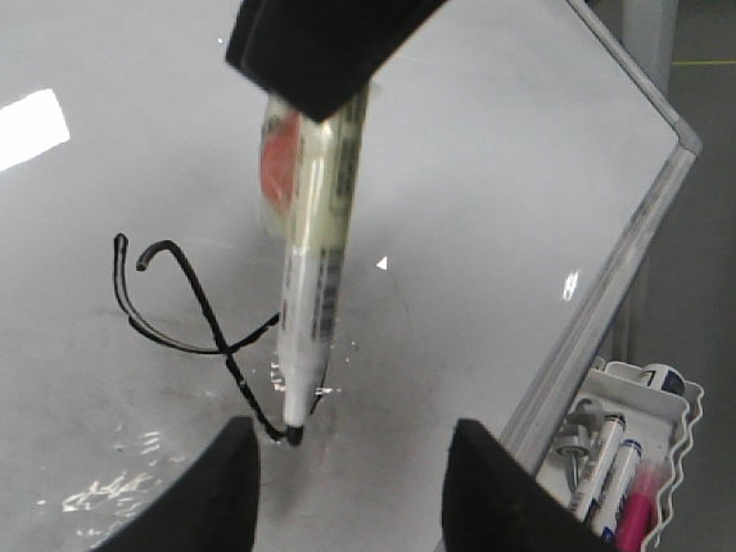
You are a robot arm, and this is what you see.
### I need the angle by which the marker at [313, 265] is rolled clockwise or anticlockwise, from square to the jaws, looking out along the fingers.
Clockwise by 5 degrees

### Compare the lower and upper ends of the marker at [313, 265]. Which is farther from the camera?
The lower end

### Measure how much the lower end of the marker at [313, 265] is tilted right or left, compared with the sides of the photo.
Left by 7 degrees

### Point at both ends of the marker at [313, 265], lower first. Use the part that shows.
[292, 443] and [335, 84]

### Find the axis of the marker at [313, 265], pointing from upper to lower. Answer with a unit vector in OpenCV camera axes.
(-0.14, 0.95, 0.29)

